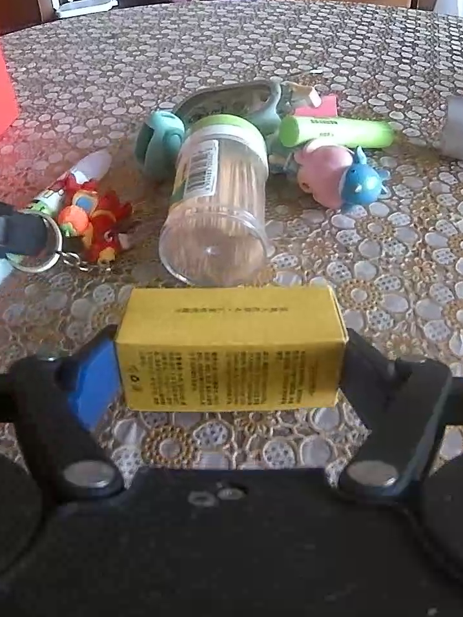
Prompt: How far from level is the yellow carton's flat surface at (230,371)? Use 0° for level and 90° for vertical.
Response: 70°

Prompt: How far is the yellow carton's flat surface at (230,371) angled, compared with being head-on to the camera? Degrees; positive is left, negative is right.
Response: -1

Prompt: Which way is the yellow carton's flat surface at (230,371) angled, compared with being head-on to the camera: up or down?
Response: down

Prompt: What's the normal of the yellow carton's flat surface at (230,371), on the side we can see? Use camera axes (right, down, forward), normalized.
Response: x=0.01, y=0.53, z=-0.85

